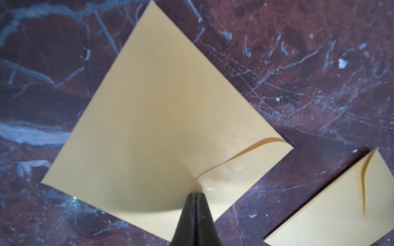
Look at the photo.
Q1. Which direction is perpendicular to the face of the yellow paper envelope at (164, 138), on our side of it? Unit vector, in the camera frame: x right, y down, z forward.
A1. [0.12, 0.33, -0.94]

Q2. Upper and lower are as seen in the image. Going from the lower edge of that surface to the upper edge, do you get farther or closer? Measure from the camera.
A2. closer

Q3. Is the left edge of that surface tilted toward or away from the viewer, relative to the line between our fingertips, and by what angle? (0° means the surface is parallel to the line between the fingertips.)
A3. toward by 6°

